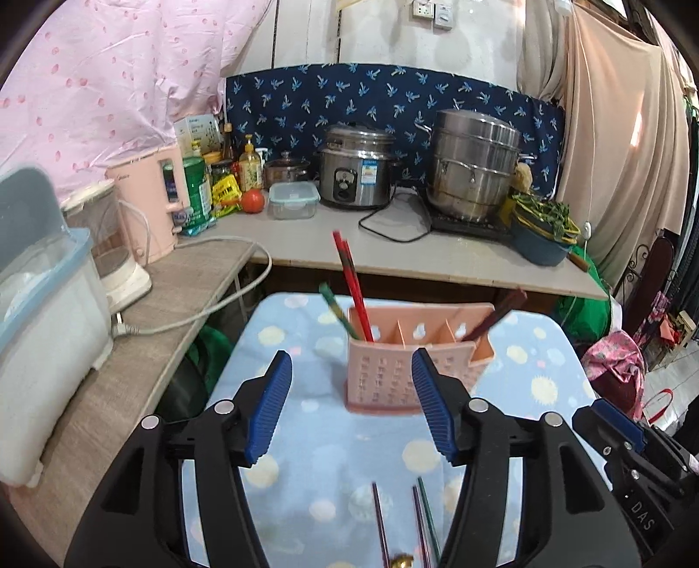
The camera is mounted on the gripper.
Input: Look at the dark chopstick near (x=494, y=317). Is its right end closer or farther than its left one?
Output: Closer
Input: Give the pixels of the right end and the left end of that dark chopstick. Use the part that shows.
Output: (x=524, y=290) and (x=463, y=343)
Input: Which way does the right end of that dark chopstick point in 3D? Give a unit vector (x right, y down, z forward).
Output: [0.51, -0.67, -0.54]
